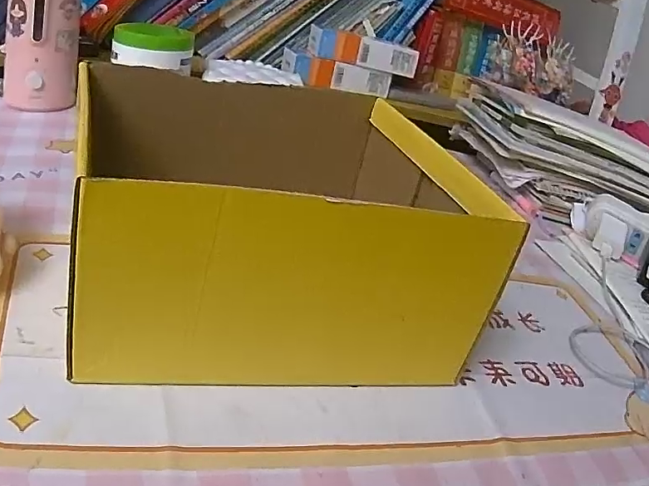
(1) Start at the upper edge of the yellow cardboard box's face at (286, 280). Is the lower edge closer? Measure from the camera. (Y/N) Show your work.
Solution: Normal (right, down, forward): [0.28, 0.51, -0.81]
Result: N
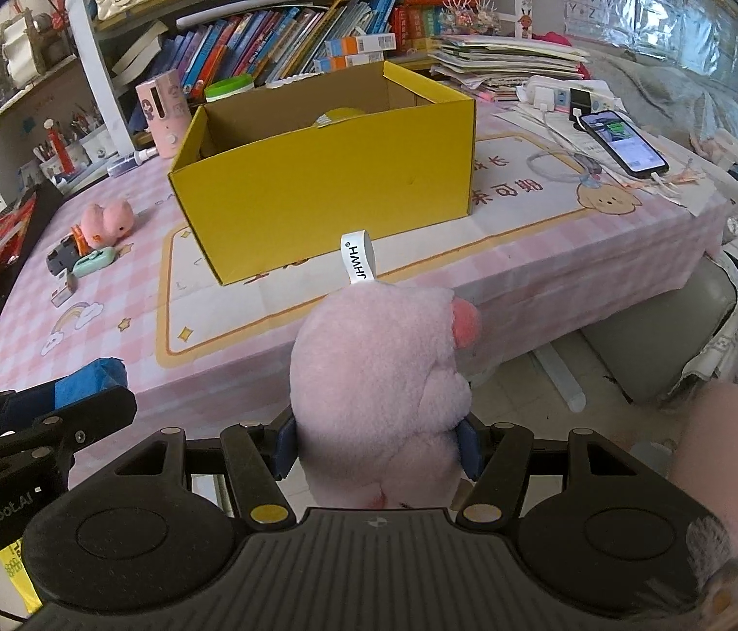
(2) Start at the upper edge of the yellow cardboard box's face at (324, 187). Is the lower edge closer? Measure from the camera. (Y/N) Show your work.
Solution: Normal (right, down, forward): [0.30, 0.73, -0.62]
Result: N
